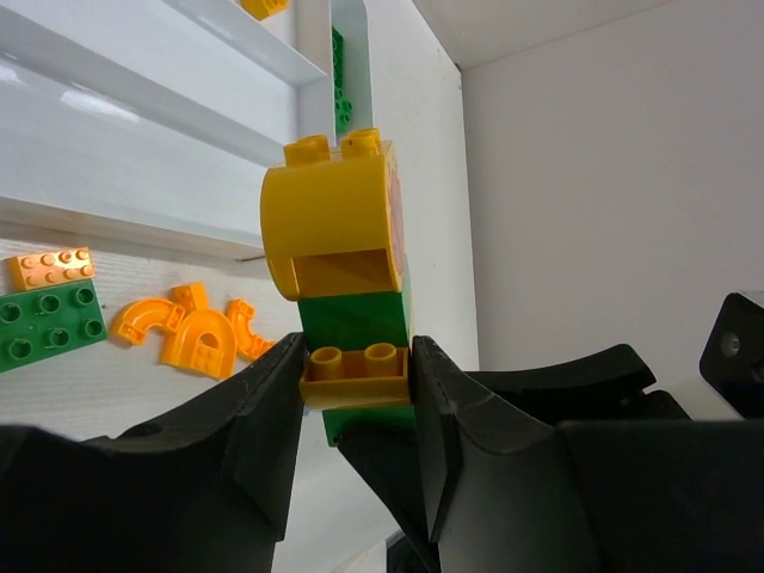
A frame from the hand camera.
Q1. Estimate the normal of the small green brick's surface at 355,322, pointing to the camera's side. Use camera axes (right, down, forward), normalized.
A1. [0.02, 0.44, -0.90]

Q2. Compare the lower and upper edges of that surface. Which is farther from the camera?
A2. Lower.

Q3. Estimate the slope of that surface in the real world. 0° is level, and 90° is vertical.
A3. 66°.

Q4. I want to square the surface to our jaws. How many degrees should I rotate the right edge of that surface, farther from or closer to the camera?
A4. Turn it 2° closer to the camera.

